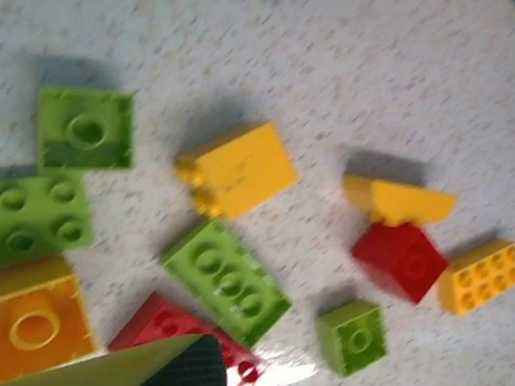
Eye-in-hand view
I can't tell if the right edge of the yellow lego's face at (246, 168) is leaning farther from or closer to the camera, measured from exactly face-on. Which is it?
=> Farther.
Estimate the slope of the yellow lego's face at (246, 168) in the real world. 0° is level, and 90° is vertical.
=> 1°.
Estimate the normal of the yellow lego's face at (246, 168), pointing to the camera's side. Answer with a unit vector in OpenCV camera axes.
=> [0.36, 0.10, -0.93]
